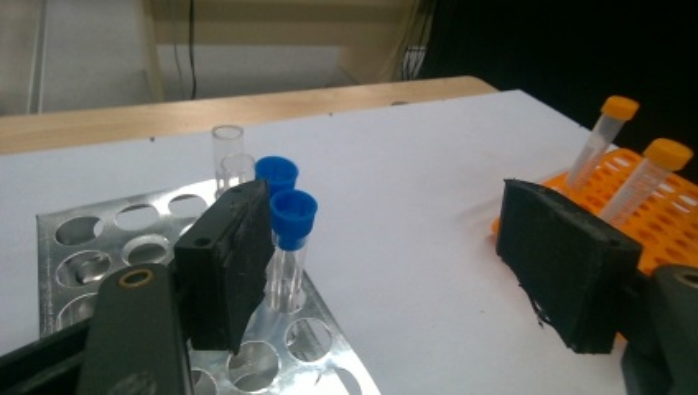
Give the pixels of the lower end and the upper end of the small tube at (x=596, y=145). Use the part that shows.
(x=569, y=188) and (x=626, y=98)
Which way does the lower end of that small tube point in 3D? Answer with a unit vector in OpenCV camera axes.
(-0.13, 0.79, 0.60)
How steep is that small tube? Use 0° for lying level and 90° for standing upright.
85°
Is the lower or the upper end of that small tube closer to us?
upper
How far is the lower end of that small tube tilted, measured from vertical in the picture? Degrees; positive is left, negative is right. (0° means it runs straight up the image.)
32
